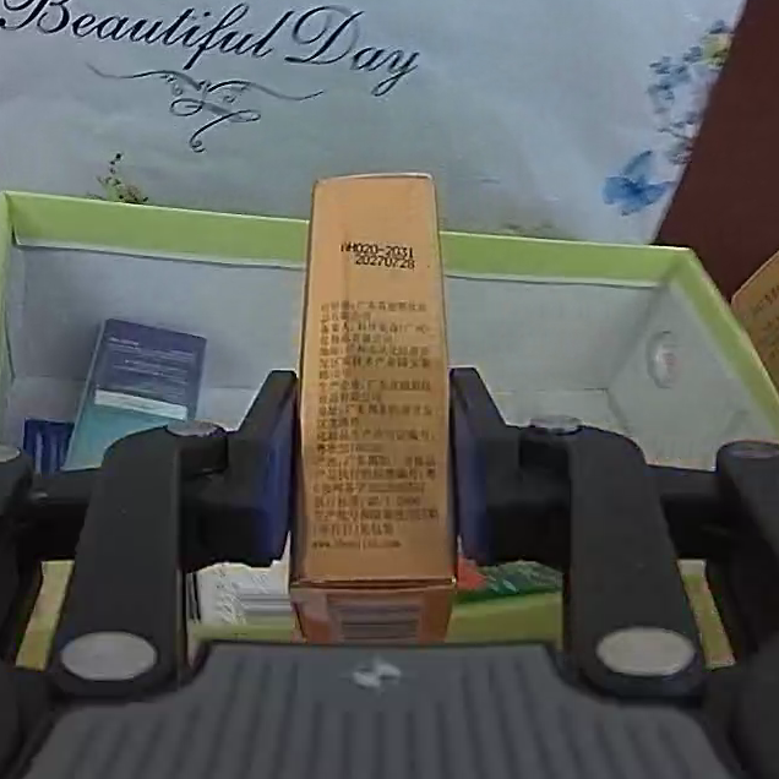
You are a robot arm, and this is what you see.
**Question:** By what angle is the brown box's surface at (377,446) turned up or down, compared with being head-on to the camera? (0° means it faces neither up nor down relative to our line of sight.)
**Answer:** 28 degrees up

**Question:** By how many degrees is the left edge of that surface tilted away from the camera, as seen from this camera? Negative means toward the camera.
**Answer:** 2

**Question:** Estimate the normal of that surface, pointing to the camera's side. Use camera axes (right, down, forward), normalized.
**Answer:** x=-0.02, y=-0.53, z=-0.85

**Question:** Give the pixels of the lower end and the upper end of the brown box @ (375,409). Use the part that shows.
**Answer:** (364,643) and (386,174)

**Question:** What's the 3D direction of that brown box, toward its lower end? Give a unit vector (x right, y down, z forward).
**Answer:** x=-0.03, y=0.84, z=-0.53

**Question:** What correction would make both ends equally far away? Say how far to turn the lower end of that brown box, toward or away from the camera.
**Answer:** turn it 33 degrees away from the camera

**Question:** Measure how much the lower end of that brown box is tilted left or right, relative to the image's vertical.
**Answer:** 3 degrees left

